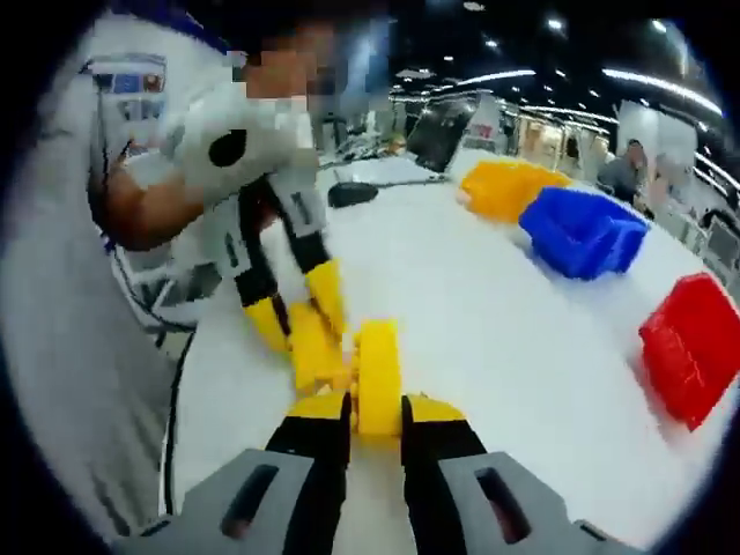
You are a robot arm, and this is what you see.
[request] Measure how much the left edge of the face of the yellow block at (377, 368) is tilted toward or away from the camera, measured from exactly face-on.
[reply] Away by 2°.
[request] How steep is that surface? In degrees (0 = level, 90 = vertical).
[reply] 3°.
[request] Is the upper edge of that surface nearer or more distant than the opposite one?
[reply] More distant.
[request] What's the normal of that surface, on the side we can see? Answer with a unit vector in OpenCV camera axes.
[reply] [-0.05, -0.82, -0.56]
